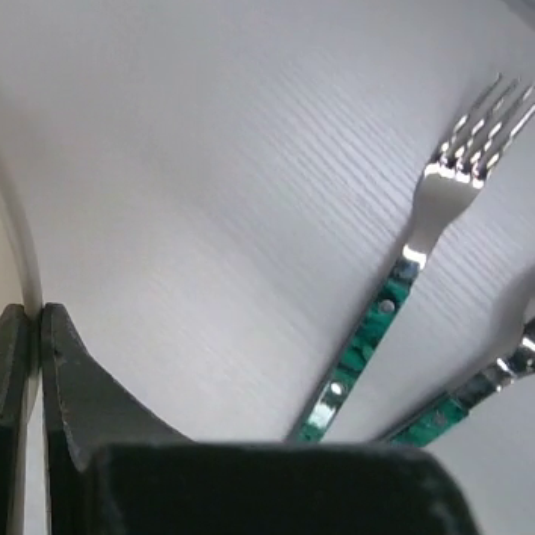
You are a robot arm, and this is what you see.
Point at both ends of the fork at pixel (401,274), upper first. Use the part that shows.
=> (511,77) and (303,448)
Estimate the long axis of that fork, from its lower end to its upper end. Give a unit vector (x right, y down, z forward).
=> [0.43, -0.89, -0.13]
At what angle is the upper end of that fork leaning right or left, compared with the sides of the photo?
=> 29 degrees right.
